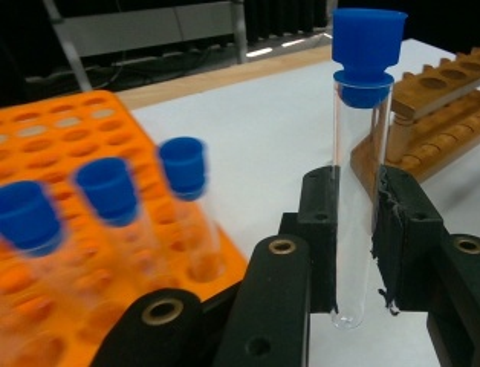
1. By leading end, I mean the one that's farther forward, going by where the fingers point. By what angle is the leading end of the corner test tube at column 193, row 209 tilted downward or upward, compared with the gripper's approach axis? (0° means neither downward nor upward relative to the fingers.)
Down by 67°
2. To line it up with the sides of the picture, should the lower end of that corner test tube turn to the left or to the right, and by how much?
Turn it left by 14°
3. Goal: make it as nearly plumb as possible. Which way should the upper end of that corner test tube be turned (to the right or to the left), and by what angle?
Turn it left by 1°
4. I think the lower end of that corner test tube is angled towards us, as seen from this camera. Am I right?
Nope
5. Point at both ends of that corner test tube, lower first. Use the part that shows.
column 211, row 280 and column 176, row 138
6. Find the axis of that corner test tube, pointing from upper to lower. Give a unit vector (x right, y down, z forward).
[0.08, 0.76, 0.65]
